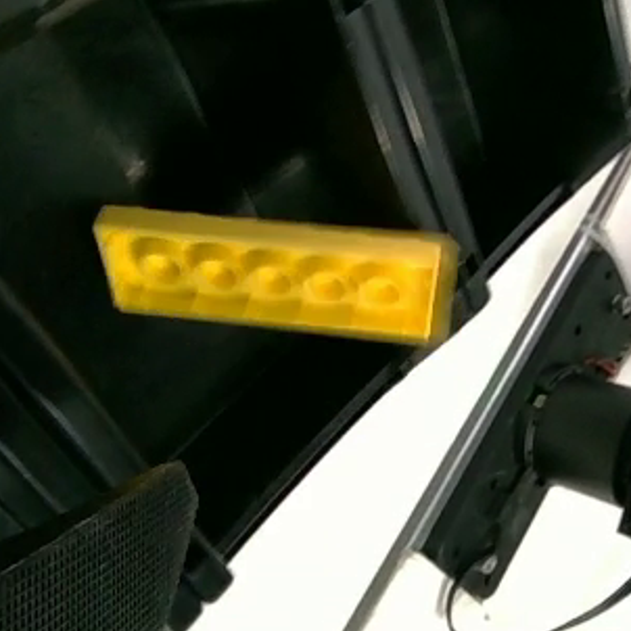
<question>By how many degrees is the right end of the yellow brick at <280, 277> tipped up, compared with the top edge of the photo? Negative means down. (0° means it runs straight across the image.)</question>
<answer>-6</answer>
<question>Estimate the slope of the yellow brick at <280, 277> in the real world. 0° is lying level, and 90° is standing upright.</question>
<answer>63 degrees.</answer>
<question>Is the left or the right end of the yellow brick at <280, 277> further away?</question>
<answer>Left.</answer>
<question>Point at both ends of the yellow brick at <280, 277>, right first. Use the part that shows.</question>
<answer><453, 294> and <92, 259></answer>
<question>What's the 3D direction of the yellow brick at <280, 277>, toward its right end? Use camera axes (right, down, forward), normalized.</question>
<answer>x=0.93, y=0.09, z=-0.36</answer>
